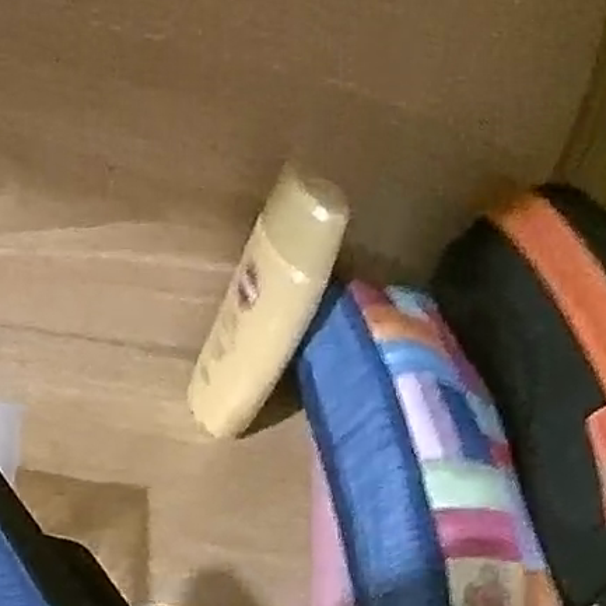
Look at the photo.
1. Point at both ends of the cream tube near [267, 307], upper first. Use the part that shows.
[318, 177] and [206, 433]
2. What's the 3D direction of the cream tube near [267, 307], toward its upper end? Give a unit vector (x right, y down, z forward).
(0.39, -0.78, -0.48)
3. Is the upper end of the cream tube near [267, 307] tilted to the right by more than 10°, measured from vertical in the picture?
yes
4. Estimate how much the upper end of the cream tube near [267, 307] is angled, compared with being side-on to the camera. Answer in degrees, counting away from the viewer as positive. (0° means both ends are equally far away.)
-31
